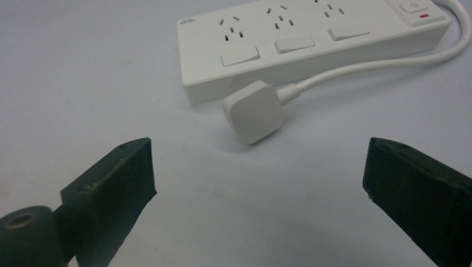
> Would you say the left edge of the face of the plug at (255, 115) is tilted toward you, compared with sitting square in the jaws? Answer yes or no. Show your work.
Normal (right, down, forward): [0.35, 0.43, -0.84]
Line between the fingertips: [1.00, 0.01, 0.01]
Result: Yes.
